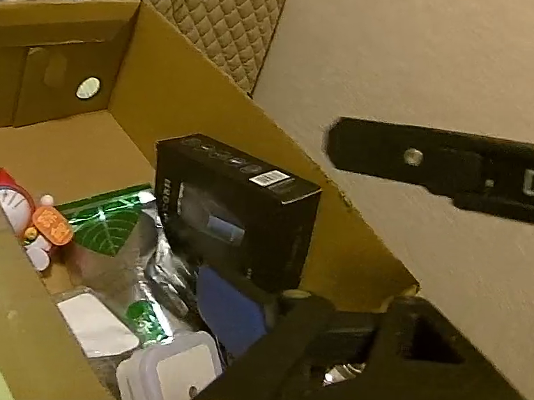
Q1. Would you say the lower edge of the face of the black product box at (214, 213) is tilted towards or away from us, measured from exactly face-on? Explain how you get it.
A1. Normal (right, down, forward): (-0.62, 0.19, -0.76)
Result: away from us

